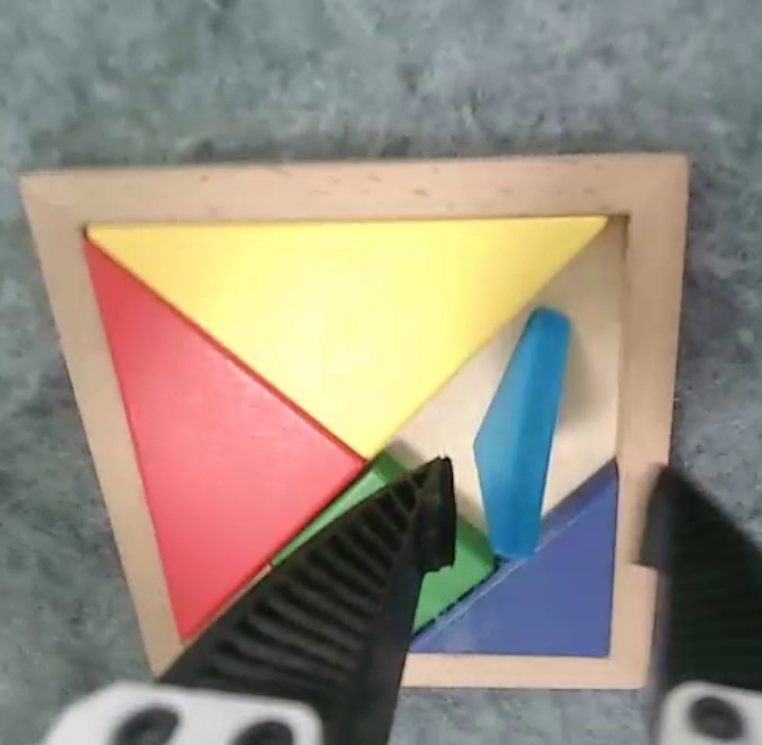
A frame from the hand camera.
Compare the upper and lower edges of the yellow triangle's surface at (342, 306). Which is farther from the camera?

lower

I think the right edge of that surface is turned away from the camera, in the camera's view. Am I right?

no

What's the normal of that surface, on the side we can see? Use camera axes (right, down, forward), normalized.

(-0.22, 0.33, -0.92)

